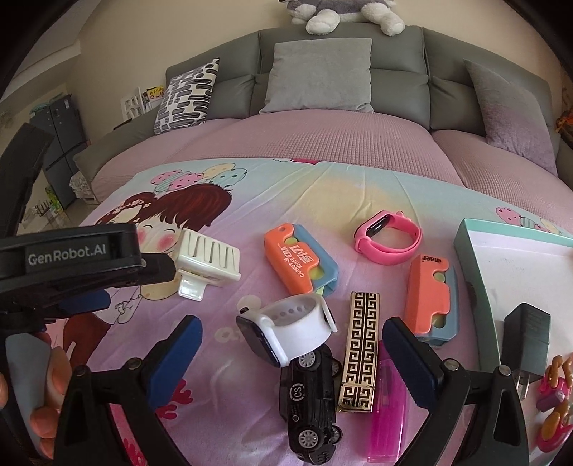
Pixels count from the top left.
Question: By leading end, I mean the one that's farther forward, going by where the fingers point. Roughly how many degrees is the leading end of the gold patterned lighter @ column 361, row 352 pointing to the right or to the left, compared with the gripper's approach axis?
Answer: 15° right

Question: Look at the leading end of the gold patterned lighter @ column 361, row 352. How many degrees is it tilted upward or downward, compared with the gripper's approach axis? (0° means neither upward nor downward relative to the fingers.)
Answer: 35° up

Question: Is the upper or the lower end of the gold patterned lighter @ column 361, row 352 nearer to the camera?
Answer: lower

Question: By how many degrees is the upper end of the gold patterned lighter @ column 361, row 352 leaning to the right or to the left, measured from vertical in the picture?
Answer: 6° right

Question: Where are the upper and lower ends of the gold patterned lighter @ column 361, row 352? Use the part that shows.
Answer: column 365, row 291 and column 353, row 412

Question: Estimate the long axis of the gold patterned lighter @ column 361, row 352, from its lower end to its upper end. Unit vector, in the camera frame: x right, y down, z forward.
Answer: (0.23, -0.68, 0.69)

